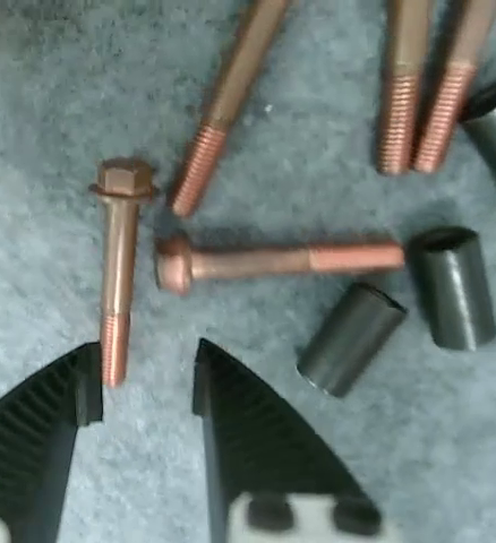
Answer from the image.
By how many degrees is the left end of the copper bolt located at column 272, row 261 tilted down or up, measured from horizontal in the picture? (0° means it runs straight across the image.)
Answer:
3 deg down
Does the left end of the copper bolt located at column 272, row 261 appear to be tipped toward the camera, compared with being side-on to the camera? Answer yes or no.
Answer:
Yes
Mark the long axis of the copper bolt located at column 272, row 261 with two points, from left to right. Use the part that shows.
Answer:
column 156, row 267 and column 403, row 255
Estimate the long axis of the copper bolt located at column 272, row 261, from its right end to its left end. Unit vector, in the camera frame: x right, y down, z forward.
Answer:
(-0.95, 0.05, -0.30)
